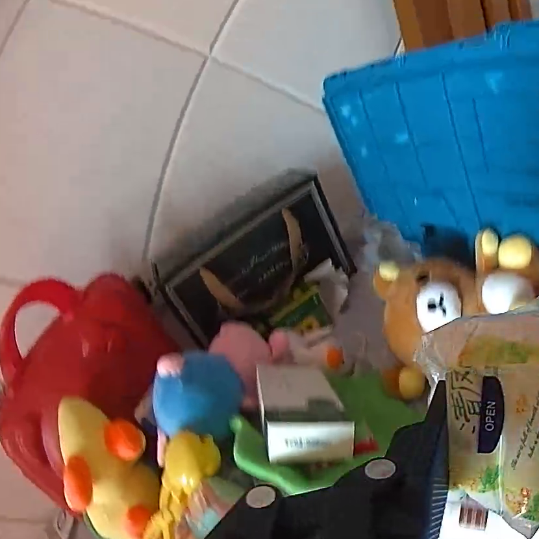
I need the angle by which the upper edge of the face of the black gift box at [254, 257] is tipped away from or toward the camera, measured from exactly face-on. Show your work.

Normal (right, down, forward): (0.31, 0.22, -0.93)
Result: toward by 12 degrees

